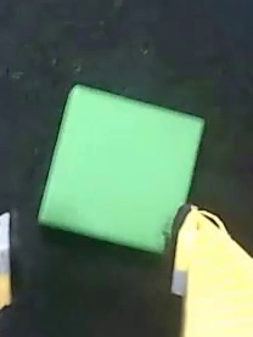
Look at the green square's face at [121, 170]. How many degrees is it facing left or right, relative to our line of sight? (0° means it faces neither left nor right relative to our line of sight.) Right by 12°.
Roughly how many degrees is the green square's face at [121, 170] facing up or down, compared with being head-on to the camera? Up by 3°.
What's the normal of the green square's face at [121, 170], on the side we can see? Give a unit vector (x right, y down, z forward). (0.22, -0.05, -0.97)
